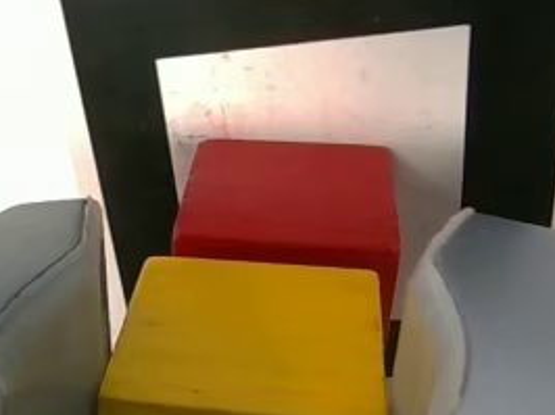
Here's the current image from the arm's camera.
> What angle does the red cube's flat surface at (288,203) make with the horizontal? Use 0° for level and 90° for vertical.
88 deg
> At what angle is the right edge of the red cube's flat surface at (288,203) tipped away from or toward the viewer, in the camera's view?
4 deg away from the viewer
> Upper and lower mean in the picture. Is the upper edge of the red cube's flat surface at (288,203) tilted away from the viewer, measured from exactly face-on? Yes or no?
Yes
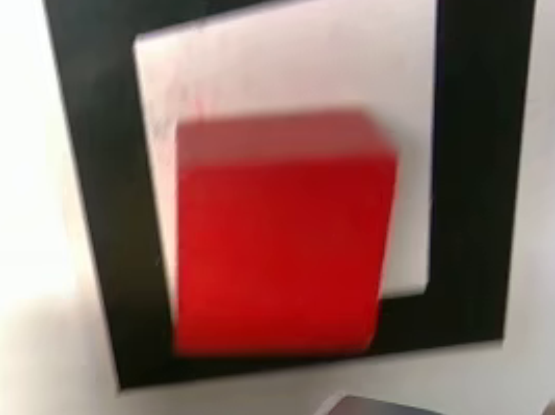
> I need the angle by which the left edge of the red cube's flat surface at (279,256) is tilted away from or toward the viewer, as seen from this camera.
6 deg toward the viewer
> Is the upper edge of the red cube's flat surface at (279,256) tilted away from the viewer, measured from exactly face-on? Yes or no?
No
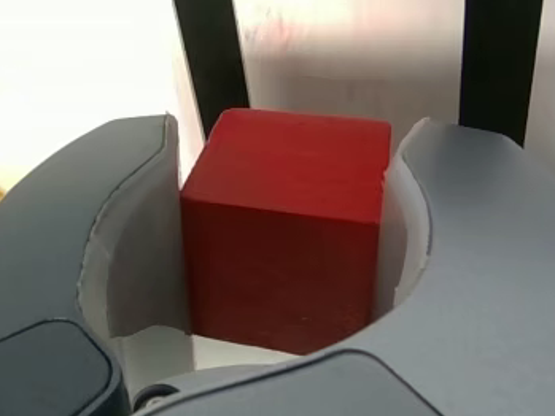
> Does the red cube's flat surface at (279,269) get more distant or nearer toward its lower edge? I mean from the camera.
More distant
